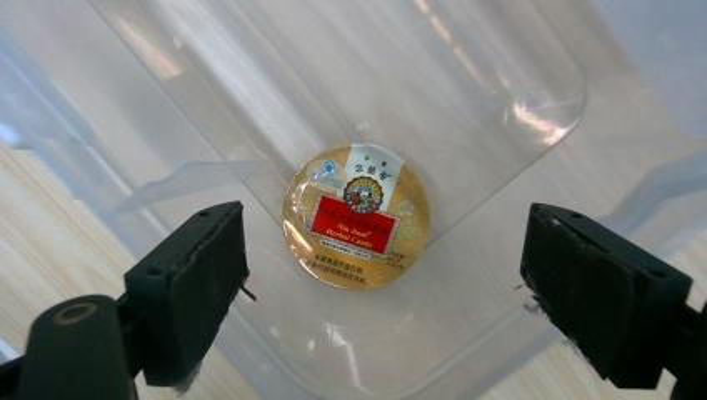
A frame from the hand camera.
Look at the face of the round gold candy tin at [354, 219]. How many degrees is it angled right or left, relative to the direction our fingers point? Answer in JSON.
{"direction": "left", "degrees": 1}
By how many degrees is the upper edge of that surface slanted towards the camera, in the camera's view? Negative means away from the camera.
11
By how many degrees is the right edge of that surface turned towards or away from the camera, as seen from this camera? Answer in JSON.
{"direction": "towards", "degrees": 1}
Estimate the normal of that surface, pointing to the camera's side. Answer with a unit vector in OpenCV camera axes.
(-0.01, 0.14, -0.99)
